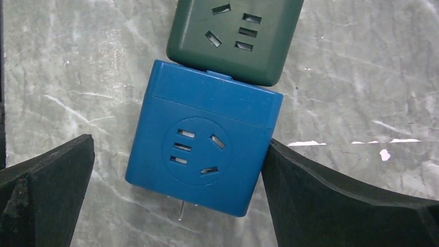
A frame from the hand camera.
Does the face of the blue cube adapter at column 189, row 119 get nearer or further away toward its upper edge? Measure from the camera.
Nearer.
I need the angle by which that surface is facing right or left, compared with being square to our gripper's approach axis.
Left by 4°.
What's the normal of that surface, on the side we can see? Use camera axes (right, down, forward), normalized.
[0.06, 0.15, -0.99]
